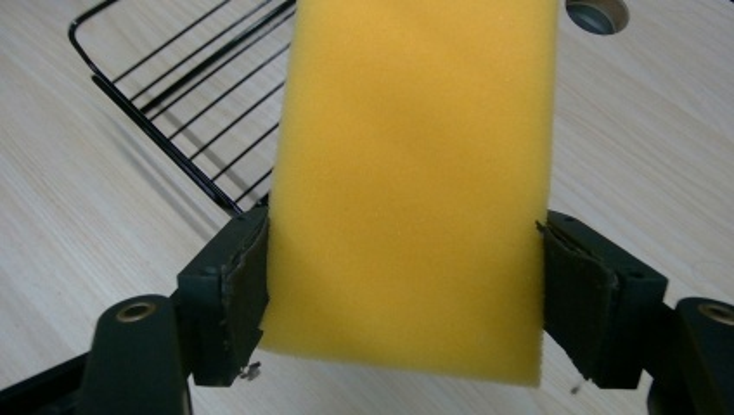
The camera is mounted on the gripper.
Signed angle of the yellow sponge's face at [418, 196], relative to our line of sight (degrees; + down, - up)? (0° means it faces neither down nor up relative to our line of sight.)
-5
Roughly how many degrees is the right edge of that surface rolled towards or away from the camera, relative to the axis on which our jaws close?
Towards by 3°.
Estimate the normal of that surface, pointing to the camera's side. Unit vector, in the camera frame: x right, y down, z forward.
x=-0.05, y=-0.06, z=-1.00
